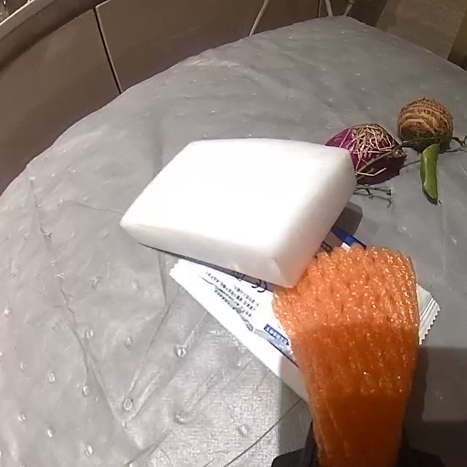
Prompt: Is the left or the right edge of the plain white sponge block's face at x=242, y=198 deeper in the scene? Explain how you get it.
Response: Normal (right, down, forward): x=-0.38, y=-0.61, z=-0.70
Result: Left

